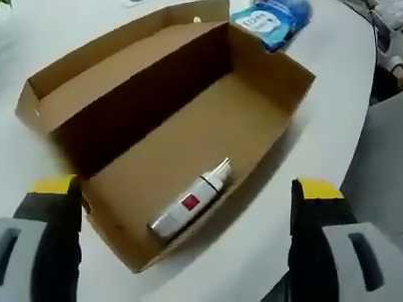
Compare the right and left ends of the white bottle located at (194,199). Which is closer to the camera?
left

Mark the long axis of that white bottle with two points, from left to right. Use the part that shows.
(156,235) and (230,161)

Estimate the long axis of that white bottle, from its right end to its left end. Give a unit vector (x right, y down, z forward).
x=-0.66, y=0.66, z=-0.37

